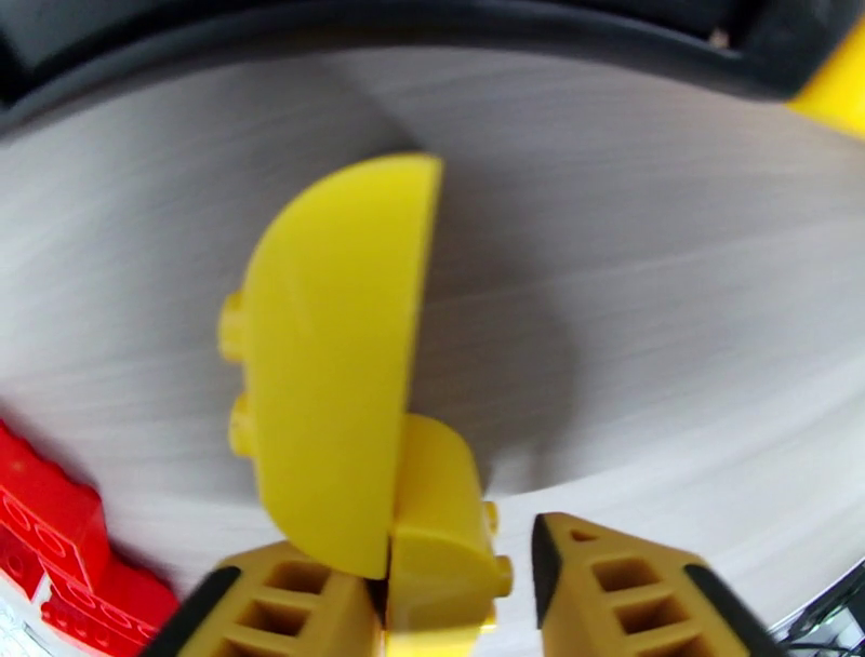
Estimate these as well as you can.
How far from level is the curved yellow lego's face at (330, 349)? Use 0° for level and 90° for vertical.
5°

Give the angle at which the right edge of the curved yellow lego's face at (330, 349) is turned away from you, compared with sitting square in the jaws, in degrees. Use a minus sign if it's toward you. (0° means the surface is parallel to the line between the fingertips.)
0

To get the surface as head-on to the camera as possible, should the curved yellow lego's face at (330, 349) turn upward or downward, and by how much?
Turn it 26° upward

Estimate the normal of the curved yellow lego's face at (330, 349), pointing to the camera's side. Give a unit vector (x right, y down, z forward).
x=-0.02, y=0.39, z=-0.92

